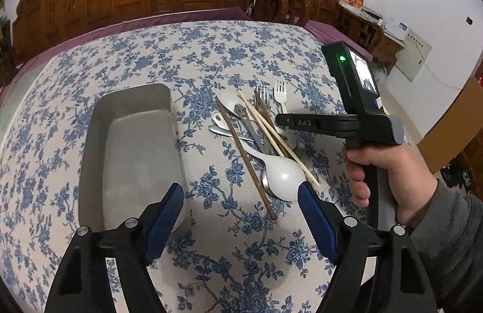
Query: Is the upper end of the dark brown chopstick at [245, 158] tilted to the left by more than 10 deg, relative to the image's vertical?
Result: yes
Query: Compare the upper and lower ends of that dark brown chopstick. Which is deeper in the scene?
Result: the upper end
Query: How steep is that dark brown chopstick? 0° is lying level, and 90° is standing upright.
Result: 1 deg
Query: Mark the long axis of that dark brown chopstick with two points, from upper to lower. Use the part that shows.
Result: [216, 97] and [275, 220]
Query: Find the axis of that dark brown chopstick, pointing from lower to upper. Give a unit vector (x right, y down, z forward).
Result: (-0.38, -0.82, 0.42)
